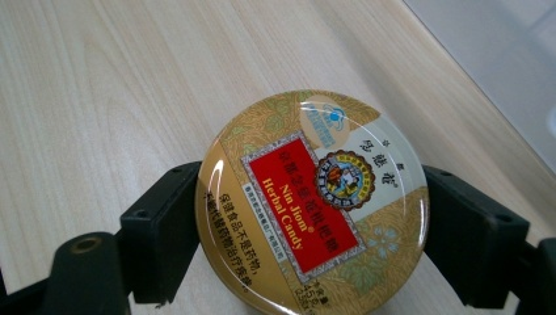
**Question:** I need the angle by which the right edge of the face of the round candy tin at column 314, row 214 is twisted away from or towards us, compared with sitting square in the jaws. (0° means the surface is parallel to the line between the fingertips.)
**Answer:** towards by 2°

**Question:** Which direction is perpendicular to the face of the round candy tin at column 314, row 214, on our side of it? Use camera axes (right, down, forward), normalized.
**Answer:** (-0.03, -0.21, -0.98)

